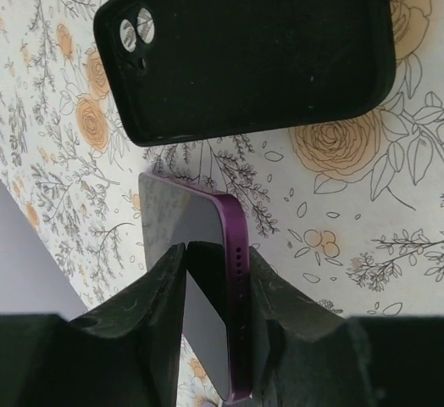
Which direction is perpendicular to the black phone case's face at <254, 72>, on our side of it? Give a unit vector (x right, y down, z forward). x=-0.66, y=0.33, z=-0.68
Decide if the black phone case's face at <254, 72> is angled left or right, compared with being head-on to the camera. left
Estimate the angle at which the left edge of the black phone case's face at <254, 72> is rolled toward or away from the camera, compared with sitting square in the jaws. 41 deg away from the camera
